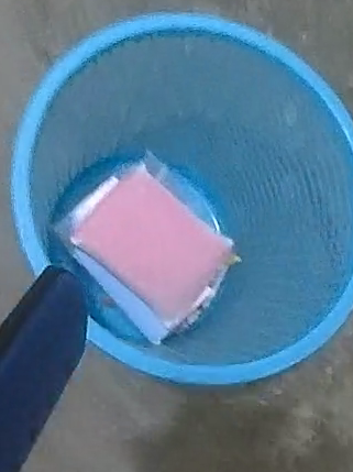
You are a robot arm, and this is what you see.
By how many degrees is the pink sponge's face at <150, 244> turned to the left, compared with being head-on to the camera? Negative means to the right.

-10

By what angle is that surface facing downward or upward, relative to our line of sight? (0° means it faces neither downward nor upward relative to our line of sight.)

Upward by 12°.

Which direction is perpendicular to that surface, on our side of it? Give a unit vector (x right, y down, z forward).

[0.20, -0.22, -0.95]

